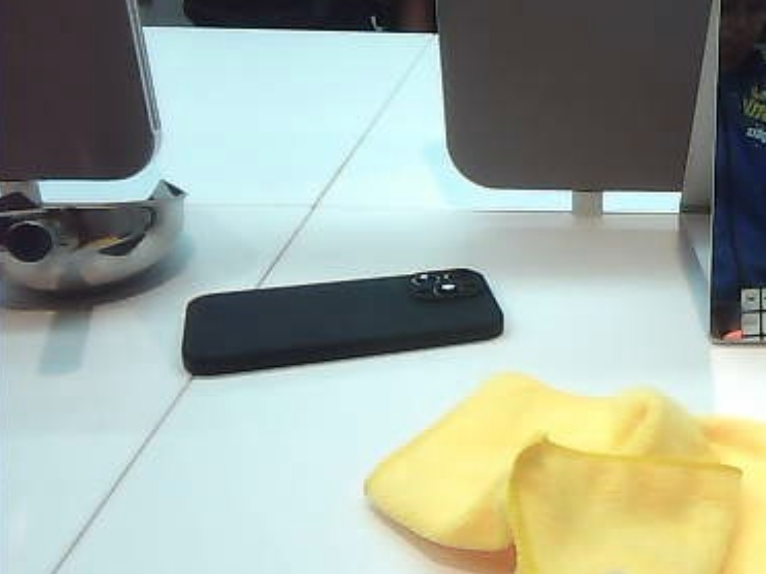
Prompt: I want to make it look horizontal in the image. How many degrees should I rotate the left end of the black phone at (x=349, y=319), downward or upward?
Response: Turn it 7 deg up

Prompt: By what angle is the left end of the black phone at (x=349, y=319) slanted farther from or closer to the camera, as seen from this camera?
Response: 2 deg closer

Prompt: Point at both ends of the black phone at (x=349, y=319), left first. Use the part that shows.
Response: (x=180, y=340) and (x=500, y=301)

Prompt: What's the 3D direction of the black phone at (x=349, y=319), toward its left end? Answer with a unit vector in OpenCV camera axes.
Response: (-0.99, 0.12, -0.06)

